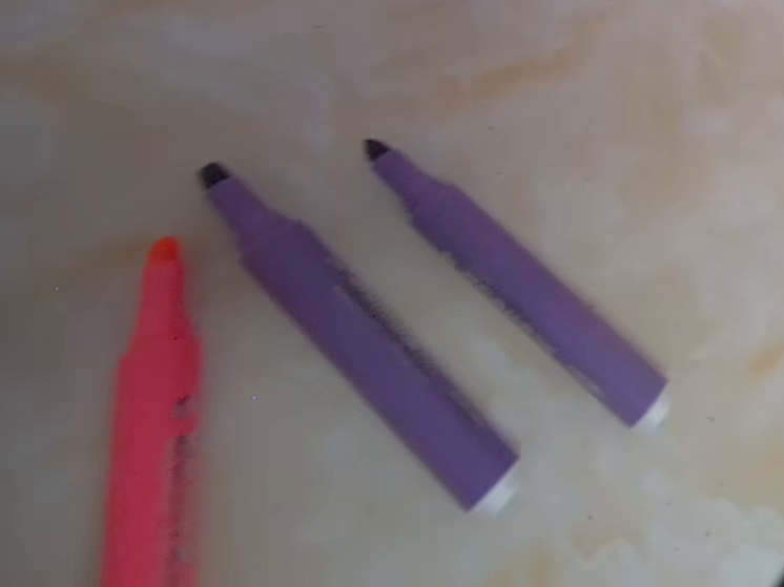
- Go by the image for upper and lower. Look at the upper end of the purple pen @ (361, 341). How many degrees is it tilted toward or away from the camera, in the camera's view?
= away by 8 deg
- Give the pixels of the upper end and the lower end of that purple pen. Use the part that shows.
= (205, 166) and (506, 502)
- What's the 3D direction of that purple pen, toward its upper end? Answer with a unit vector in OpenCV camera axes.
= [-0.63, -0.76, 0.16]
